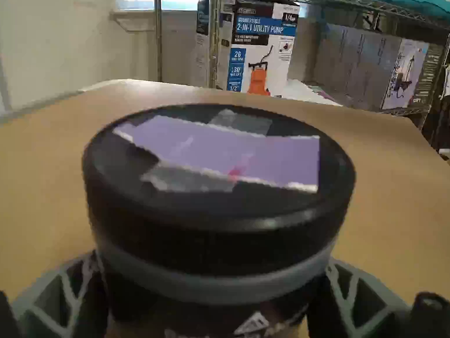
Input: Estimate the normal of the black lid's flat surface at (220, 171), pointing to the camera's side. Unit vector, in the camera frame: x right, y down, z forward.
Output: x=0.10, y=-0.84, z=-0.54
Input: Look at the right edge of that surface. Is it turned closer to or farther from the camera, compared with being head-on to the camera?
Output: Farther.
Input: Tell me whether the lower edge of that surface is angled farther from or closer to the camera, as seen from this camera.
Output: Closer.
